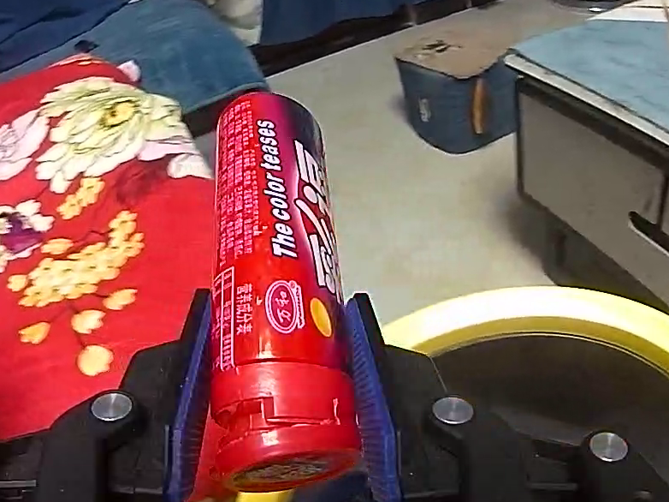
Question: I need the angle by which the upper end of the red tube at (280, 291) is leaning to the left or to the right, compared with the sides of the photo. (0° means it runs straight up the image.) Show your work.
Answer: Ends: upper (267, 92); lower (293, 489)
Result: 4 degrees left

